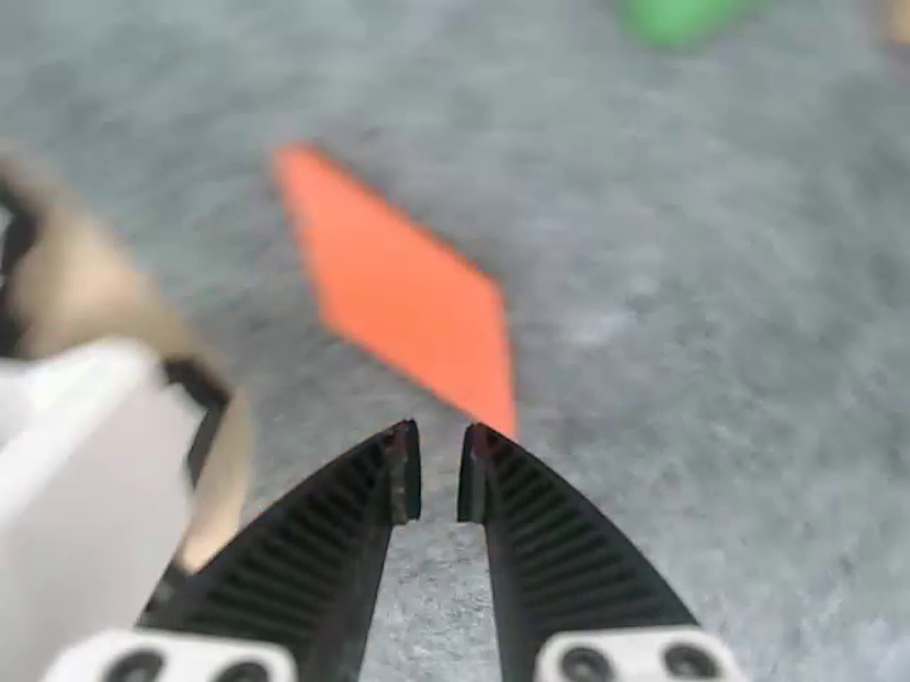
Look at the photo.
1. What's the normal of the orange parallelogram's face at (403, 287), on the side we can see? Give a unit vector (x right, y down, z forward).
(0.00, 0.45, -0.89)
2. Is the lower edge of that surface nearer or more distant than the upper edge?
more distant
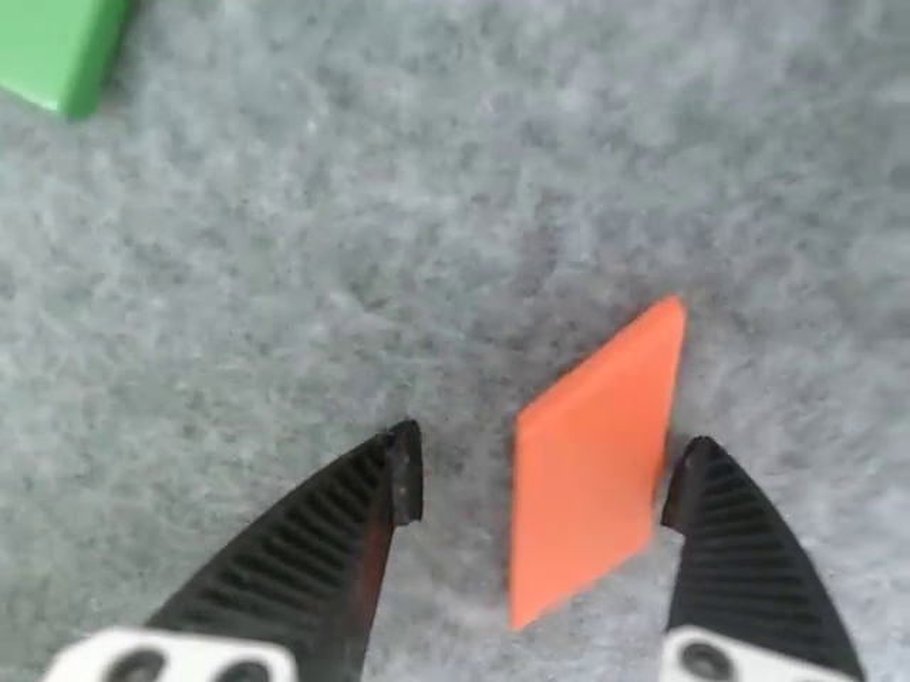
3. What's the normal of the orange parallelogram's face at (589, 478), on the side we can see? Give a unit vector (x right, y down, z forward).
(0.11, 0.42, -0.90)
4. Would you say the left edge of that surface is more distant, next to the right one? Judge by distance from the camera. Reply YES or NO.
NO
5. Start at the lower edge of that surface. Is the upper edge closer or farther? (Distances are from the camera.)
closer
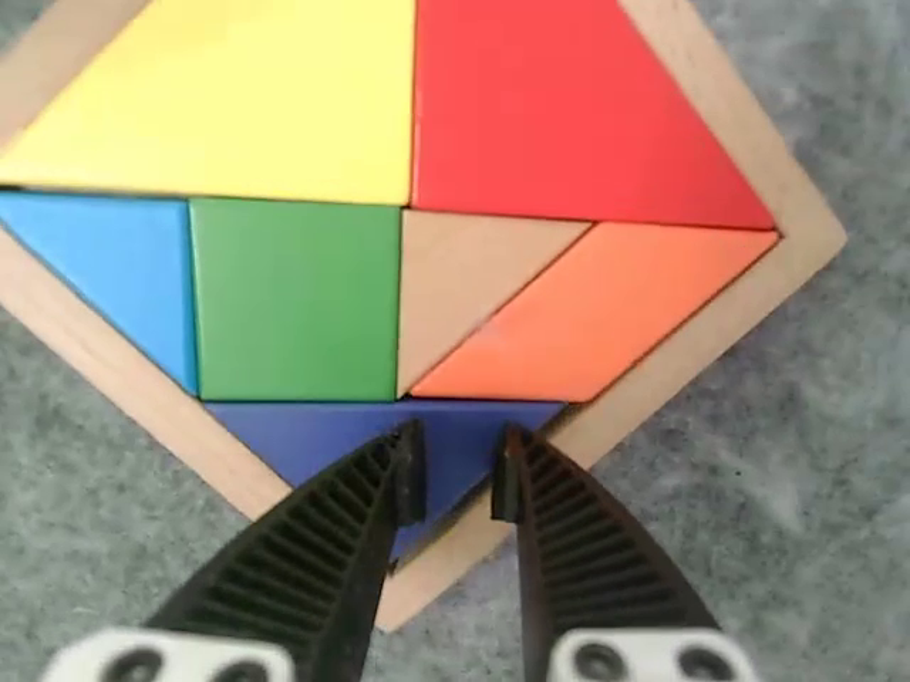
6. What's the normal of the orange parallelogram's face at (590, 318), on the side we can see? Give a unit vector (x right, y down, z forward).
(0.08, 0.24, -0.97)
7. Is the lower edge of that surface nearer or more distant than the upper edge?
more distant
